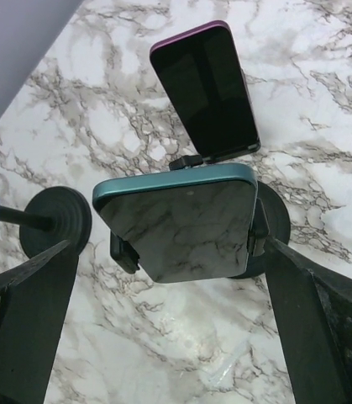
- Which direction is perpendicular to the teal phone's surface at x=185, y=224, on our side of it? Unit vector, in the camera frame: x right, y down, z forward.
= x=0.07, y=0.86, z=-0.51
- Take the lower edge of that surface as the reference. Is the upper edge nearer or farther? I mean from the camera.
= Nearer
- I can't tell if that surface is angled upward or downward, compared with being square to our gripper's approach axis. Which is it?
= Downward
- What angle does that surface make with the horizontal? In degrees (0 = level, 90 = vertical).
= 76°
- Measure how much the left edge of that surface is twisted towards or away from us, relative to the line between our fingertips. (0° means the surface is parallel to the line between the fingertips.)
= 4° towards us
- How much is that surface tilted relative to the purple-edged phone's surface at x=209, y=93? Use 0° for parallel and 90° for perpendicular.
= 3°
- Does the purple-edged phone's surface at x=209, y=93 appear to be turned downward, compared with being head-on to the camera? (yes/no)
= Yes
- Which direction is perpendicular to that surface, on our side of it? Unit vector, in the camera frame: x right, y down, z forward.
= x=0.03, y=0.85, z=-0.53
